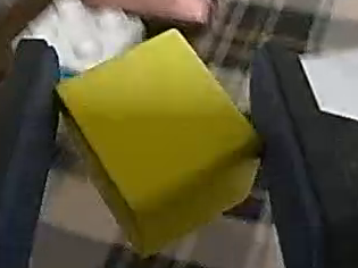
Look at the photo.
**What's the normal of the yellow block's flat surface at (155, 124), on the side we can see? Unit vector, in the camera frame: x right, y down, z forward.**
(0.10, -0.36, -0.93)

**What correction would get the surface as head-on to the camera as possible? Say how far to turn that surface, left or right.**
turn it left by 5 degrees

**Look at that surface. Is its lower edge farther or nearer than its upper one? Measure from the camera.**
nearer

